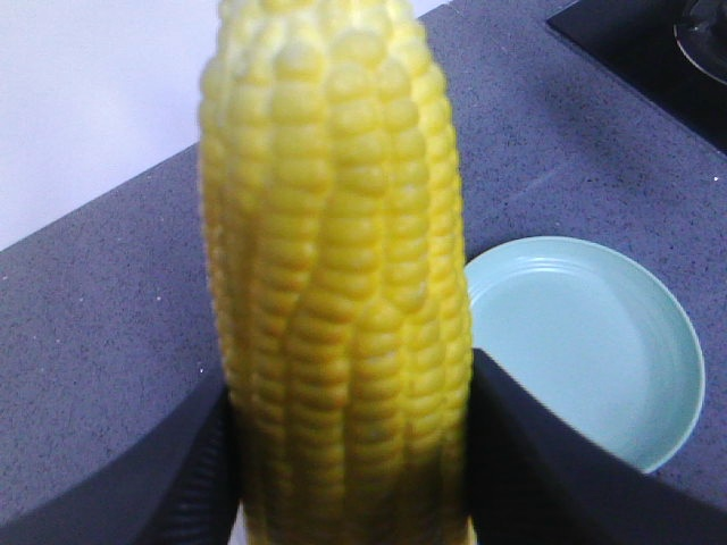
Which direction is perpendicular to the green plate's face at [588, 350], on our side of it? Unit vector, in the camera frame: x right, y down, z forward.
[-0.09, -0.45, -0.89]
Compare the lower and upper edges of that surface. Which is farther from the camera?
upper
